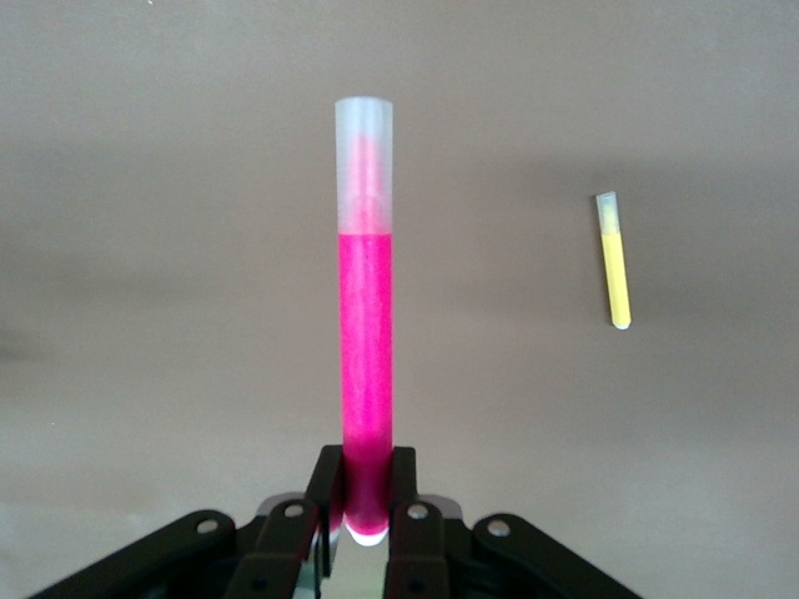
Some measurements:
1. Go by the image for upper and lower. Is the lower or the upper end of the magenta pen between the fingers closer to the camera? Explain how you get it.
Ends: lower column 367, row 544; upper column 364, row 97
Axis, upper to lower (right, down, forward): (0.00, 0.99, 0.15)
Result: upper
